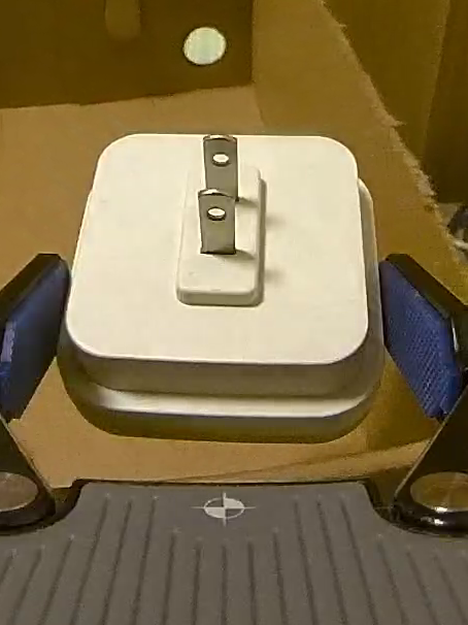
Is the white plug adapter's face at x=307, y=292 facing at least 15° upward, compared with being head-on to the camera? yes
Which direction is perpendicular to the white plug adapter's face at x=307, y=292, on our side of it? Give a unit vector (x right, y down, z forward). [-0.05, -0.51, -0.86]
